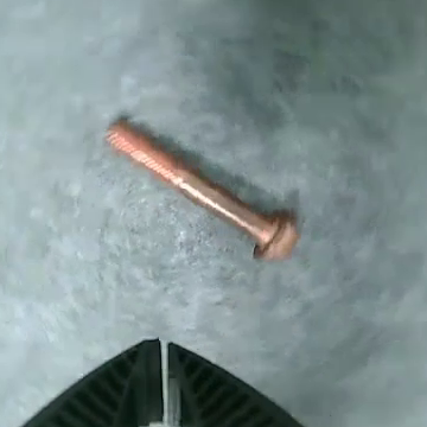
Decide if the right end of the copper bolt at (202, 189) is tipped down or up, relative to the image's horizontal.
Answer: Down
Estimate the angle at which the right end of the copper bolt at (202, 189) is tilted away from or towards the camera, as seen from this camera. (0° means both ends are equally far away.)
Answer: Away from the camera by 9 deg
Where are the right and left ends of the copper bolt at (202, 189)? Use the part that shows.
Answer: (293, 248) and (108, 127)
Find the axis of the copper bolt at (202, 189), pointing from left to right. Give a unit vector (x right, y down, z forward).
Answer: [0.83, 0.53, 0.19]
